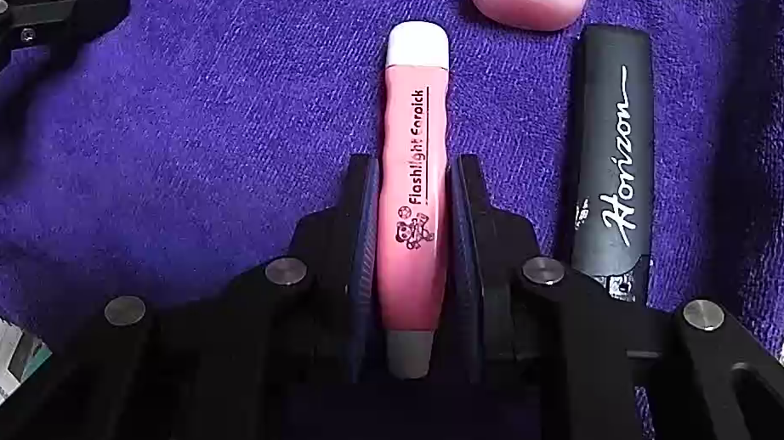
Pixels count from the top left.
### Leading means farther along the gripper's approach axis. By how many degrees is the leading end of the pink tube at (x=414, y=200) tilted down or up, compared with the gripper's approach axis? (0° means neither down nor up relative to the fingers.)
45° up

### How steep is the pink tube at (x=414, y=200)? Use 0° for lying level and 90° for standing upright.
1°

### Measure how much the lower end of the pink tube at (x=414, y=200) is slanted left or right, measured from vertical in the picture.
1° left

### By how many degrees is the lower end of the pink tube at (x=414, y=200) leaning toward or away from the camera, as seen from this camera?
14° toward

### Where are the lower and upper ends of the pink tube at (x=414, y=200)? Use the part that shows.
(x=410, y=377) and (x=417, y=21)

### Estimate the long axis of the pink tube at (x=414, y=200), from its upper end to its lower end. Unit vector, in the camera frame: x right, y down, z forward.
(-0.03, 0.98, -0.17)

